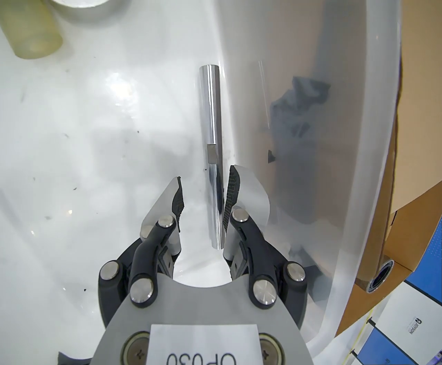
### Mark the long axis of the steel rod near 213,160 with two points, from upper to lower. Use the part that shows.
209,64 and 216,249

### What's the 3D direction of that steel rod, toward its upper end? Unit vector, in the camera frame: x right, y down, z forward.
[-0.02, -0.93, -0.36]

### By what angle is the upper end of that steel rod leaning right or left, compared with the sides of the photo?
Left by 2°

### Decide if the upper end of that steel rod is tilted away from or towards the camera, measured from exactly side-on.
Towards the camera

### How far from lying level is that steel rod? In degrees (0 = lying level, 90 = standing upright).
1°

